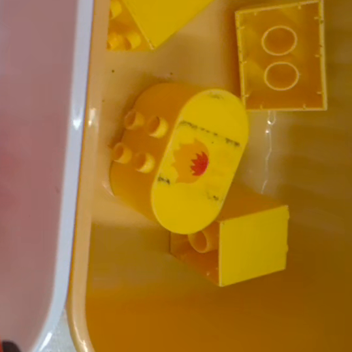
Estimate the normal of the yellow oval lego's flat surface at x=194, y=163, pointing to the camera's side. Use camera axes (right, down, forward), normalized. [0.63, 0.24, -0.74]
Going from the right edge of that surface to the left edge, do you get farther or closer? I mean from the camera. Closer
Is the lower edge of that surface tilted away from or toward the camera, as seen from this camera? Away from the camera
